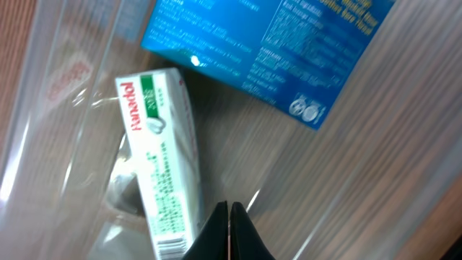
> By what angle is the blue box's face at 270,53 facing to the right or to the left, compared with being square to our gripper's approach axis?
Right by 7 deg
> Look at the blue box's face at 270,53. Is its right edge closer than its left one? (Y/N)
N
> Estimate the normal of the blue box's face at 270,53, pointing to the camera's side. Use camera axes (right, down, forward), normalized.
(0.12, 0.33, -0.94)
